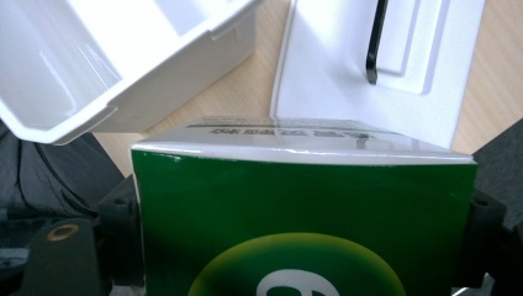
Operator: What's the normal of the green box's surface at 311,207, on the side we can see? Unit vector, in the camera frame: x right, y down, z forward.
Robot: x=-0.02, y=0.22, z=-0.98
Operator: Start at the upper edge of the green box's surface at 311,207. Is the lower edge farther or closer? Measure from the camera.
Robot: Farther.
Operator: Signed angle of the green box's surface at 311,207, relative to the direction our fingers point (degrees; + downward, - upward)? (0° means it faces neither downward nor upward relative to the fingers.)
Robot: -5
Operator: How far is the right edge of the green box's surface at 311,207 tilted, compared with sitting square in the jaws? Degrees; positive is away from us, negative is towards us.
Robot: -1
